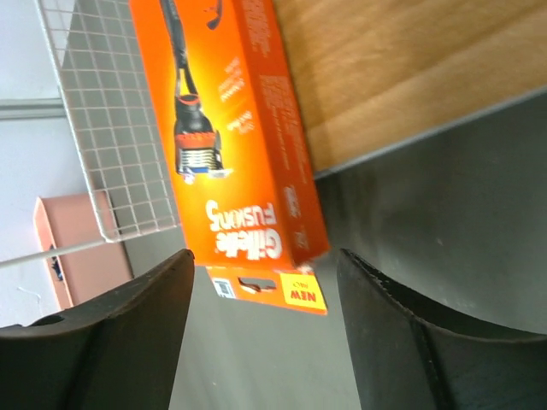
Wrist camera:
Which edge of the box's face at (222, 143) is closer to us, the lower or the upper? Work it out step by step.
Normal (right, down, forward): x=-0.73, y=0.21, z=-0.65
Result: upper
